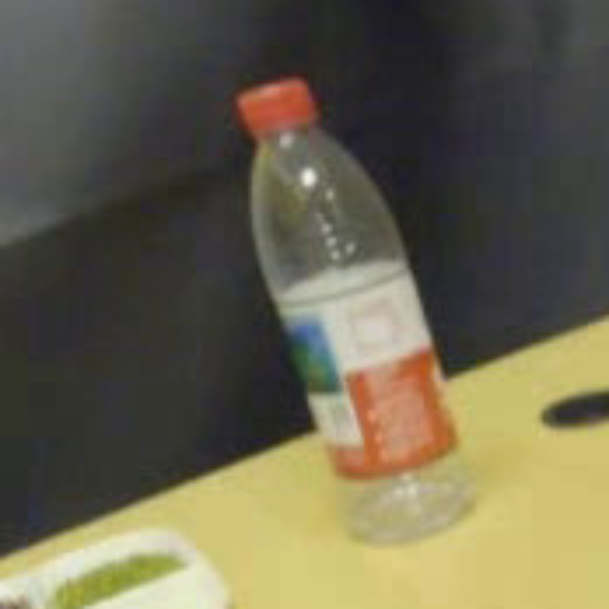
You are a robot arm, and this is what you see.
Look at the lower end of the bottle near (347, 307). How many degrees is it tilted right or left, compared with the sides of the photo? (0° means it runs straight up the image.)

right by 19 deg

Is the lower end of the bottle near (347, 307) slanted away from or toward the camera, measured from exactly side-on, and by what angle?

away by 3 deg

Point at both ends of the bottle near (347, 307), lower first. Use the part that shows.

(415, 534) and (264, 85)

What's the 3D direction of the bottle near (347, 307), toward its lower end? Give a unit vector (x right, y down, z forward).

(0.27, 0.96, 0.03)

